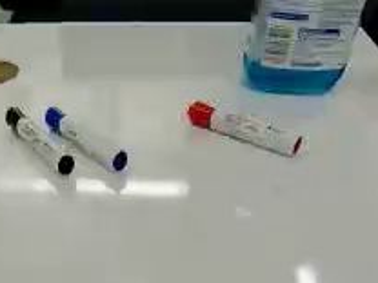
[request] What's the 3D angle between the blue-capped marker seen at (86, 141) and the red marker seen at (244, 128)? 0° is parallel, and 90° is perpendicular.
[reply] 12 deg
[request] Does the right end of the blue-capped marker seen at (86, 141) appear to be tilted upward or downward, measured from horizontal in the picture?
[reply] down
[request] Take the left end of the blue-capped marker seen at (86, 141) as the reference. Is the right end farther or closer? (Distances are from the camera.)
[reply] closer
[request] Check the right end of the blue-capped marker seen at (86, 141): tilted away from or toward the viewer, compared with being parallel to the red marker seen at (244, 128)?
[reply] toward
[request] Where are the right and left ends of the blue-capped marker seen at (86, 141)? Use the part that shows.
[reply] (126, 165) and (45, 115)
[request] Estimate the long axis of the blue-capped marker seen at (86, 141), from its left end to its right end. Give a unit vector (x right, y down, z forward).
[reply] (0.70, 0.34, -0.63)
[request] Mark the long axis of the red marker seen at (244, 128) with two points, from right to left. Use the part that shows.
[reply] (301, 147) and (187, 109)
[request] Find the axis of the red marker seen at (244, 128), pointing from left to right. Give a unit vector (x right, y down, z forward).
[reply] (0.83, 0.28, -0.48)
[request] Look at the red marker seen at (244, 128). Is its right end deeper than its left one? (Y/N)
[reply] N
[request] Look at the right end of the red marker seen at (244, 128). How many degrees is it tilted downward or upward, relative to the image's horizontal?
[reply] 18 deg down
